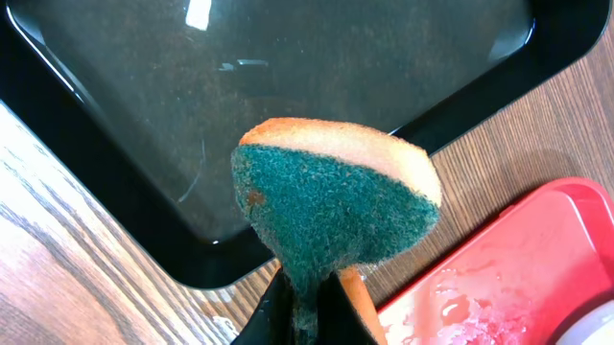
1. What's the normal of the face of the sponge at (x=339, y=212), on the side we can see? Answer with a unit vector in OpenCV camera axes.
x=-0.04, y=0.15, z=-0.99
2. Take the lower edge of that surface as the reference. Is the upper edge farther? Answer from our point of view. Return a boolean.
false
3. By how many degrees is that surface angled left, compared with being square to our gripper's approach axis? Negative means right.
2
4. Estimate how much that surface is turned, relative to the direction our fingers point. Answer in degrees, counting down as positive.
-17
